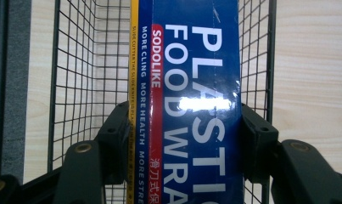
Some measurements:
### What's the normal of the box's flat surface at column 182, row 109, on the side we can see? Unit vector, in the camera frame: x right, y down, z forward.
(0.16, -0.08, -0.98)

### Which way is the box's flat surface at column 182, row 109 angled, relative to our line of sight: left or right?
right

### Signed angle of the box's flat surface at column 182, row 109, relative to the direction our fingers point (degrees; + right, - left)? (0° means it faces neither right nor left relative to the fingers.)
7

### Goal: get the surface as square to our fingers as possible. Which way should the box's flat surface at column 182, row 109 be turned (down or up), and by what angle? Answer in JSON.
{"turn": "down", "degrees": 22}

